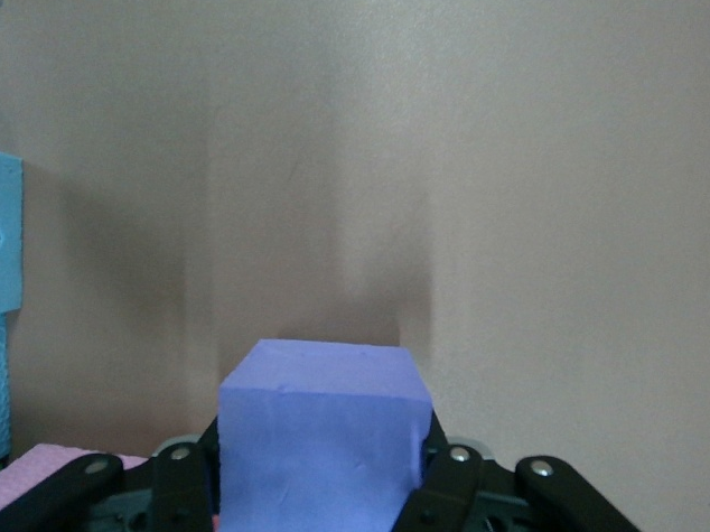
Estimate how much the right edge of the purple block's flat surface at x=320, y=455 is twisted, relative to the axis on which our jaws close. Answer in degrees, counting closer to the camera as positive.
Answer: -3
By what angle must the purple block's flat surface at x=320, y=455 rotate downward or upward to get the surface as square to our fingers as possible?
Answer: 0°
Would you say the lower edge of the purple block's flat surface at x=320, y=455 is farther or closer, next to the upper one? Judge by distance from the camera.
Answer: Farther
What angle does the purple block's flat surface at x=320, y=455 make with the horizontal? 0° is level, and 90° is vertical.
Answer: 2°
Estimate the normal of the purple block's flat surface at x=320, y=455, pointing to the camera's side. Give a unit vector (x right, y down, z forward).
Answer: x=0.05, y=0.08, z=-1.00
